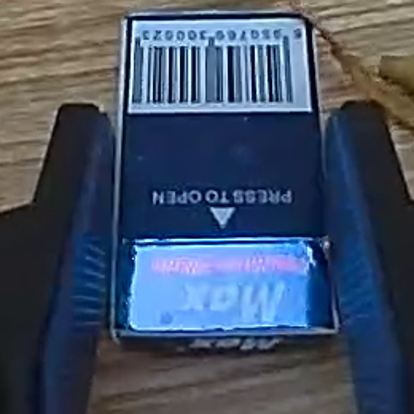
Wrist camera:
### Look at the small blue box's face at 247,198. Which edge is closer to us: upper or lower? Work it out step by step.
Normal (right, down, forward): x=-0.01, y=-0.32, z=-0.95
Result: The lower edge

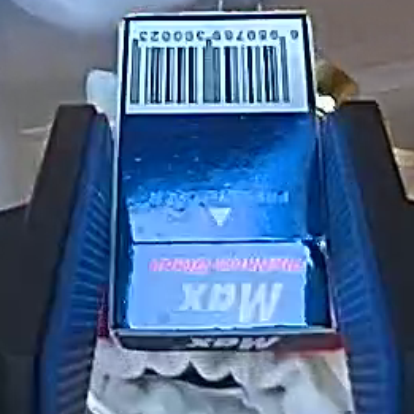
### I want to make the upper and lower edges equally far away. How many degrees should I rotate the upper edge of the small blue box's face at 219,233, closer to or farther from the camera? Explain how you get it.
Normal (right, down, forward): x=-0.05, y=-0.20, z=-0.98
Result: Turn it 10 degrees closer to the camera

